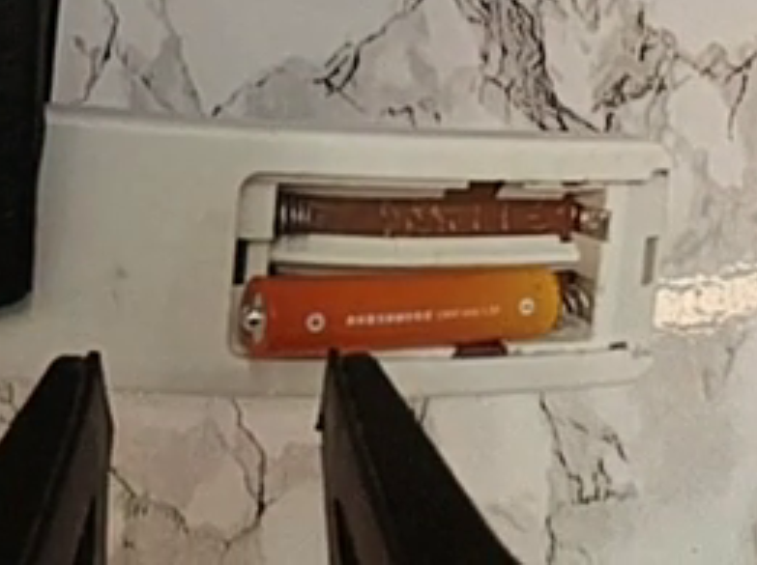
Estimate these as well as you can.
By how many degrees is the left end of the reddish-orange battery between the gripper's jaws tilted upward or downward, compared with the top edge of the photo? Downward by 4 degrees
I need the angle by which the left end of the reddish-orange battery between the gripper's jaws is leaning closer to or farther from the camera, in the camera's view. Closer to the camera by 23 degrees
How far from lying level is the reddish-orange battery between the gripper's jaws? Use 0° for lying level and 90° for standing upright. 34 degrees
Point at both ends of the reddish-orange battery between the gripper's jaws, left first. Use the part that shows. (239, 319) and (561, 298)
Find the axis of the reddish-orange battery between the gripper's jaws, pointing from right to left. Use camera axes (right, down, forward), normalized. [-0.93, 0.03, -0.37]
